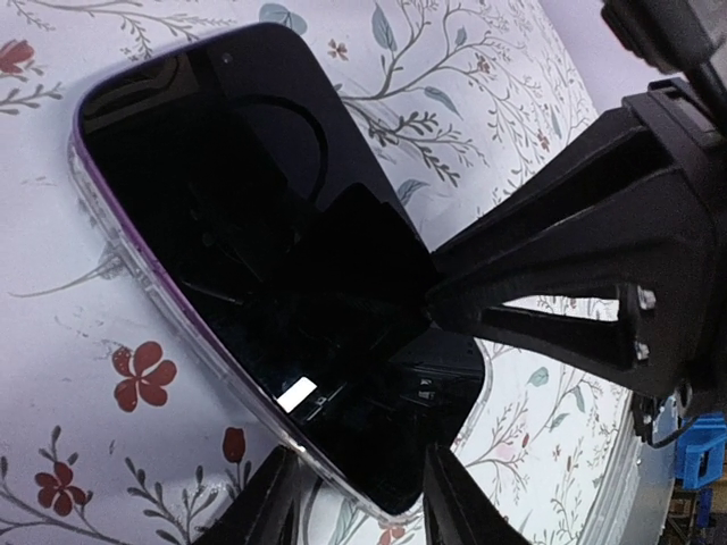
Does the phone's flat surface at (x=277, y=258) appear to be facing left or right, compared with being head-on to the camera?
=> right
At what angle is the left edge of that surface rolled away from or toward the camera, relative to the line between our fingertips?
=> 37° toward
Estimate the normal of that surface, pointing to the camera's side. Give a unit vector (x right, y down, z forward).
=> [0.61, -0.15, -0.78]
